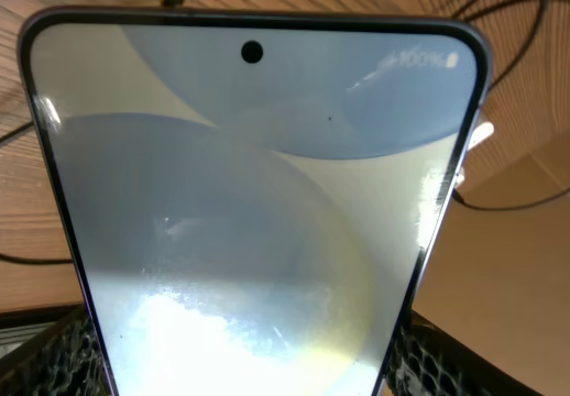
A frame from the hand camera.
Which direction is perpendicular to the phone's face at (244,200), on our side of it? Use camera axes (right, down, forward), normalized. x=0.06, y=0.46, z=-0.89
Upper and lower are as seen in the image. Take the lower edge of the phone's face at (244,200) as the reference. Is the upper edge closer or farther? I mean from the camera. closer
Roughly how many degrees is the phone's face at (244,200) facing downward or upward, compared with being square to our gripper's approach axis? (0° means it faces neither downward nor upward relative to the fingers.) 1 deg downward
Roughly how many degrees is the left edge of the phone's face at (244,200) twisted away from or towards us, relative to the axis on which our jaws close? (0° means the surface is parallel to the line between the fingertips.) 1 deg away from us
